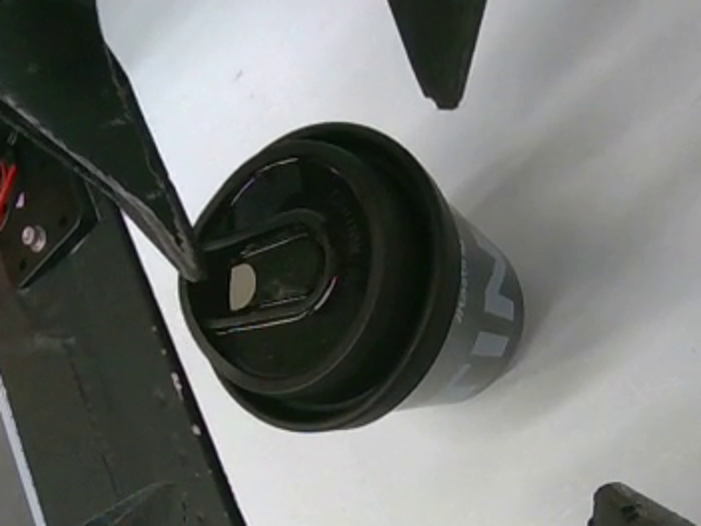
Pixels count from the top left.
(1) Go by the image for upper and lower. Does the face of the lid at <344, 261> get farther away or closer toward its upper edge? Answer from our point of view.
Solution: farther away
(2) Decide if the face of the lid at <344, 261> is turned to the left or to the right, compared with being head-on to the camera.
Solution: to the left
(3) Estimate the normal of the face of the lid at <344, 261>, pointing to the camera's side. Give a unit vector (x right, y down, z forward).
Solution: x=-0.58, y=-0.22, z=-0.79
